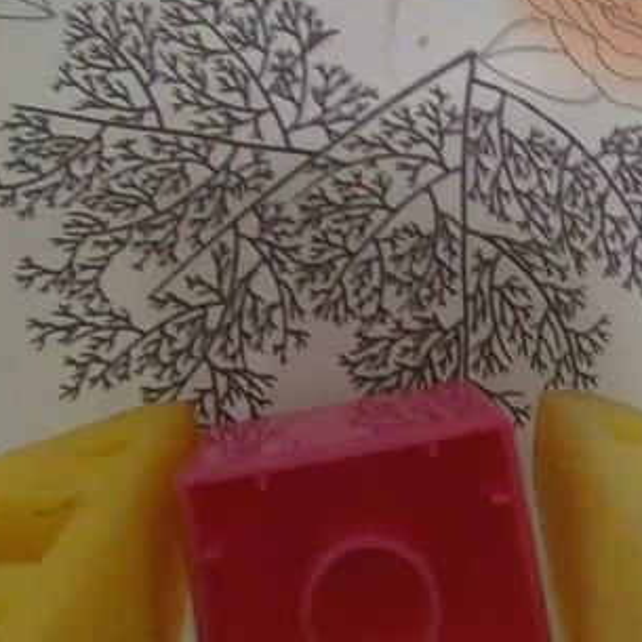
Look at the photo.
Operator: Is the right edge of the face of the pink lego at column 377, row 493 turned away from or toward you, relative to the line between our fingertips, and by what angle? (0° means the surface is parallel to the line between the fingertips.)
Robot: away from me by 3 degrees
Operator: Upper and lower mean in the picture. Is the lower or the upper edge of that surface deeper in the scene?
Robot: the lower edge
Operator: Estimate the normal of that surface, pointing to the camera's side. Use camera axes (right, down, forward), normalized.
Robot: (0.00, 0.18, -0.98)
